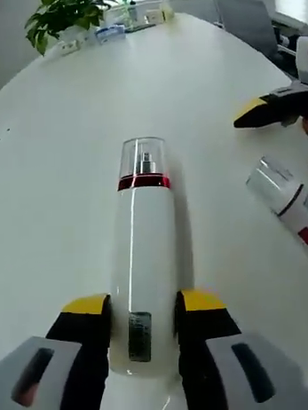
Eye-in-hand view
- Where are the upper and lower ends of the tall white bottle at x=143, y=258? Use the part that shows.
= x=142, y=137 and x=143, y=376
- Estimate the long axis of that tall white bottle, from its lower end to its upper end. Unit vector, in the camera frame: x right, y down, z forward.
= (-0.03, -0.89, 0.46)
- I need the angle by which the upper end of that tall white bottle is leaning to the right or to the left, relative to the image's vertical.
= 0°
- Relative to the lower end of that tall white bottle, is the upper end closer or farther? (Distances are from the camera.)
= Farther
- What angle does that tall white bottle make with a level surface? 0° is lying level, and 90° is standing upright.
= 1°
